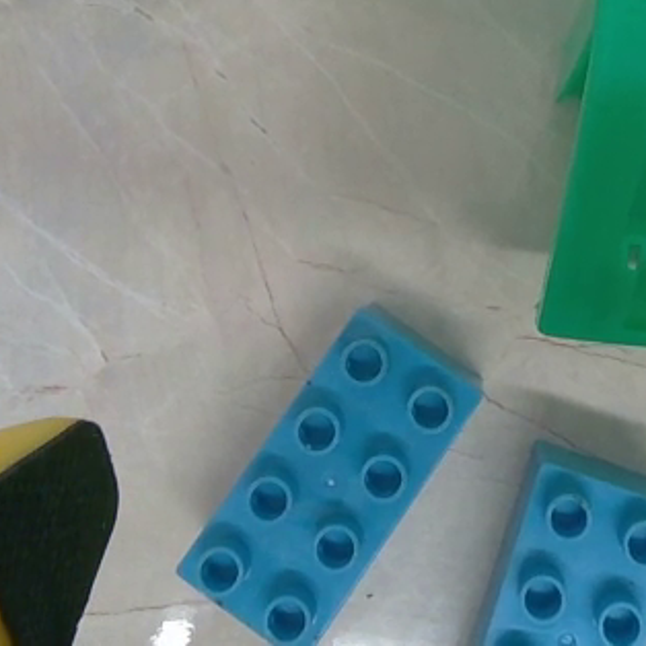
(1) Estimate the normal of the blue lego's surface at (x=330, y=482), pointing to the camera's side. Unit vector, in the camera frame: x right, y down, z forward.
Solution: [-0.20, 0.06, -0.98]
